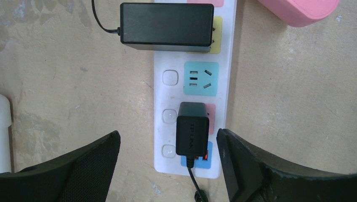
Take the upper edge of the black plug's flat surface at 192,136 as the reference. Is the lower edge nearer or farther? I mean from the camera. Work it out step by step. Normal (right, down, forward): (-0.07, 0.18, -0.98)
Result: Farther
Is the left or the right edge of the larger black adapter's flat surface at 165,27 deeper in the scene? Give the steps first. Normal (right, down, forward): (-0.15, 0.22, -0.96)
Result: Left
